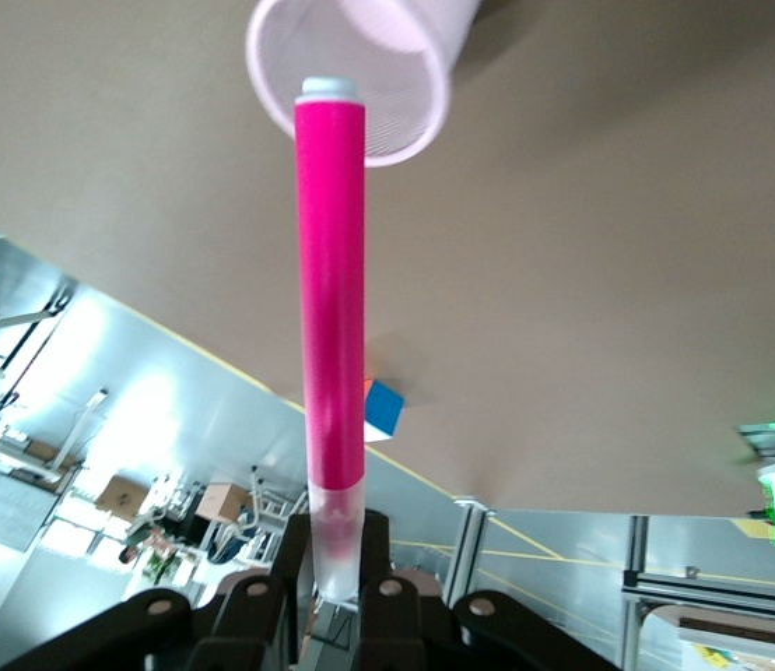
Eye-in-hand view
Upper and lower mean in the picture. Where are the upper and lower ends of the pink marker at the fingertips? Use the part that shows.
x=330, y=77 and x=338, y=601
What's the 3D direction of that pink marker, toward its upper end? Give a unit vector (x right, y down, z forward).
x=0.03, y=-0.90, z=-0.43
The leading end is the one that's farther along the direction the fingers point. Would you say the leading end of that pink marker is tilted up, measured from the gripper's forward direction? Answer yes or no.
No.
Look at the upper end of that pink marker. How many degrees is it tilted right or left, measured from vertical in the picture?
Left by 1 degree.
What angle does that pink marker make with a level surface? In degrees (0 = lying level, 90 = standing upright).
33 degrees.
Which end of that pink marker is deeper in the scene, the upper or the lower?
The lower end.
